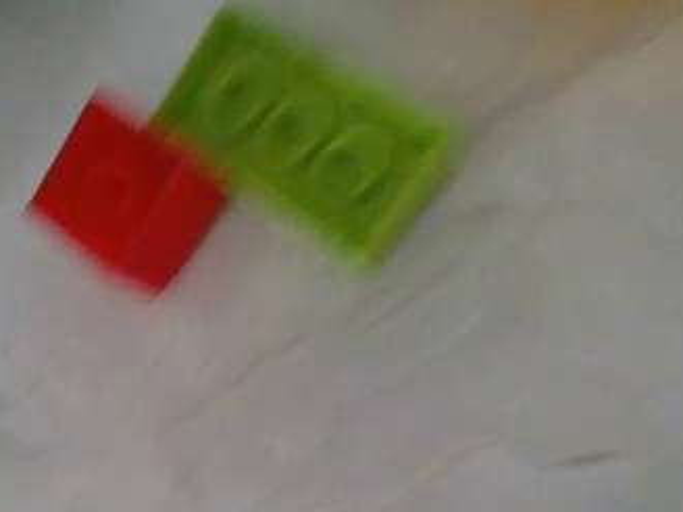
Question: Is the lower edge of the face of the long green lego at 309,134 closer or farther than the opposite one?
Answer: Closer.

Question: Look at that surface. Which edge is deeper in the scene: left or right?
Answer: Left.

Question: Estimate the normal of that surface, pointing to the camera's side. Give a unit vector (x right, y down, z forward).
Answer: [-0.29, -0.31, -0.91]

